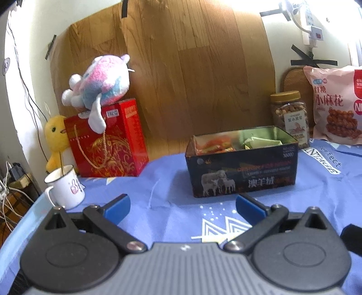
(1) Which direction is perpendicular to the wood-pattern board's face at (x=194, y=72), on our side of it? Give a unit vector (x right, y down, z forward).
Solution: (-0.12, 0.41, -0.91)
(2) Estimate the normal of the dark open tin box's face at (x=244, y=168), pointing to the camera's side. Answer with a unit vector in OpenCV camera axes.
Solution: (-0.15, 0.34, -0.93)
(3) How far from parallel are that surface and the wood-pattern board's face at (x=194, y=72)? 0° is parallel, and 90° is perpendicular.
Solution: 4°
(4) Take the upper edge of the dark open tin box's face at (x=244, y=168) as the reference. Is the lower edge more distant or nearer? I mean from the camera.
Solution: More distant
